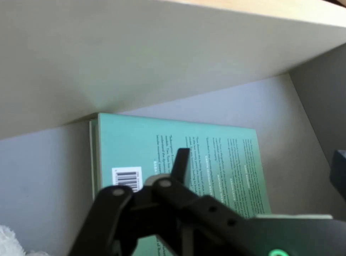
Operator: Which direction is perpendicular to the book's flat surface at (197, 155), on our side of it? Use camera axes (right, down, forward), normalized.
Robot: [0.56, -0.26, -0.78]
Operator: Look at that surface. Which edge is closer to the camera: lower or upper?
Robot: Lower.
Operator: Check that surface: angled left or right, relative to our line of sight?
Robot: Right.
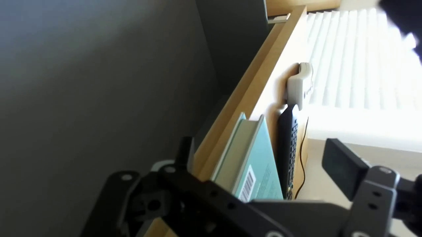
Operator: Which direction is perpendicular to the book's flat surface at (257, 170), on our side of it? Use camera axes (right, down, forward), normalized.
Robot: [0.87, 0.11, -0.48]
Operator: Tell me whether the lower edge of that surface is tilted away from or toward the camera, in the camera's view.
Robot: Away.
